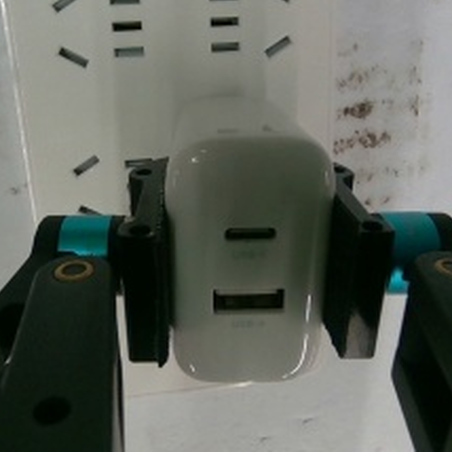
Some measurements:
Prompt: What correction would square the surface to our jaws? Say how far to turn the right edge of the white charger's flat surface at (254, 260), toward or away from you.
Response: turn it 1 deg toward me

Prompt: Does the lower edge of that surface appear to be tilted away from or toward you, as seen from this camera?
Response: away

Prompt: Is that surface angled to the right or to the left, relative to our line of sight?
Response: right

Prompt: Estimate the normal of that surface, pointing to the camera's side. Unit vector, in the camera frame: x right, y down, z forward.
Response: [0.10, 0.36, -0.93]

